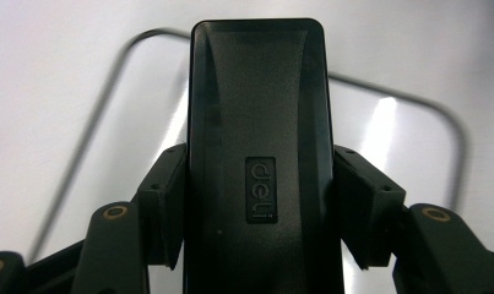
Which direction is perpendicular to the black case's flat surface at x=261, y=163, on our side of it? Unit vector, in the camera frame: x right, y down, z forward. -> x=0.01, y=-0.17, z=-0.98
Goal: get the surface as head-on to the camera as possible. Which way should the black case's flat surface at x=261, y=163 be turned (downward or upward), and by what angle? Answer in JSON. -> {"turn": "down", "degrees": 6}
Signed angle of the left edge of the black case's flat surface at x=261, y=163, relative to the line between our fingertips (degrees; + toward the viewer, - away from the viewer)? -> -2
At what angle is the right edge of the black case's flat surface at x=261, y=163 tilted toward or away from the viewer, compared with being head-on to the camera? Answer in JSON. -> {"direction": "away", "degrees": 4}
